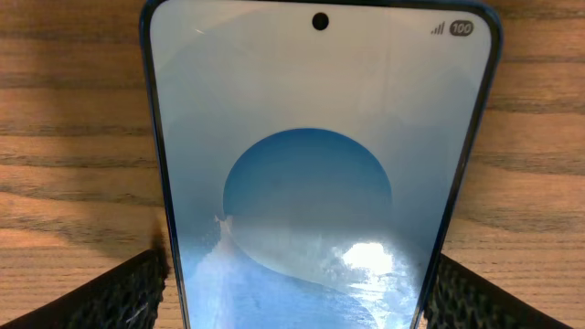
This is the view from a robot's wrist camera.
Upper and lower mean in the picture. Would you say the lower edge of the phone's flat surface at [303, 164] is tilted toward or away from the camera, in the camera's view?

Away.

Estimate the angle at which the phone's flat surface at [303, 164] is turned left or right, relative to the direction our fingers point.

0°.

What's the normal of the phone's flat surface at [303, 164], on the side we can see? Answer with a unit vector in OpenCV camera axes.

[-0.01, 0.39, -0.92]

